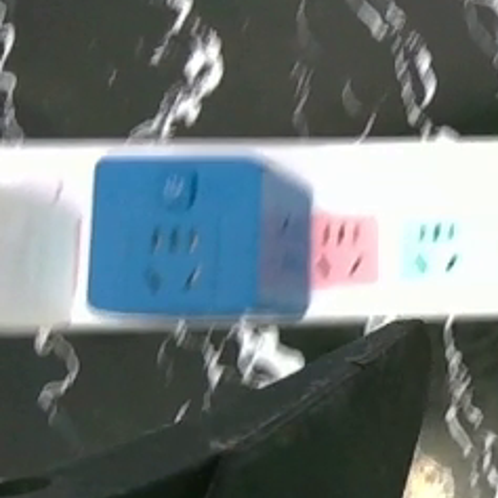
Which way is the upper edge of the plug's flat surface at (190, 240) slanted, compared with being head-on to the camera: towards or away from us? Away.
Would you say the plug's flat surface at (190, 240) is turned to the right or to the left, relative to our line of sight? Left.
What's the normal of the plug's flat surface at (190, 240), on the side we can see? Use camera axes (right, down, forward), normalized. (-0.35, -0.12, -0.93)
